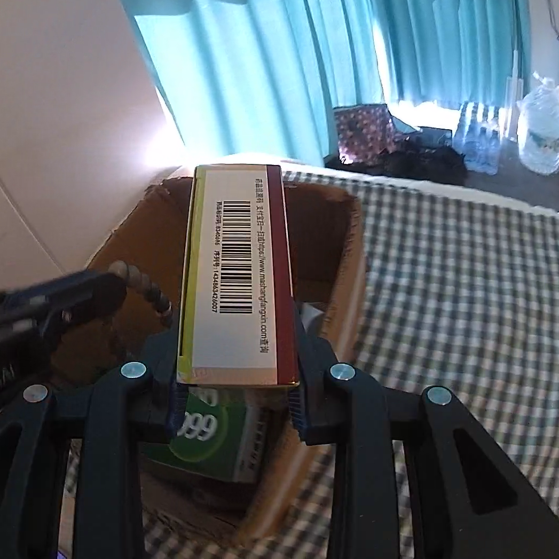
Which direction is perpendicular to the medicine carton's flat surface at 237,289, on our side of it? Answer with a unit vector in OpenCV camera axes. x=0.15, y=-0.38, z=-0.91
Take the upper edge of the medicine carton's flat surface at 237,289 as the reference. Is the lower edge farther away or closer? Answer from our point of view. closer
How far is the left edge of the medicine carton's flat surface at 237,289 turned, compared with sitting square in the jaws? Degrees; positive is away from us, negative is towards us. -2
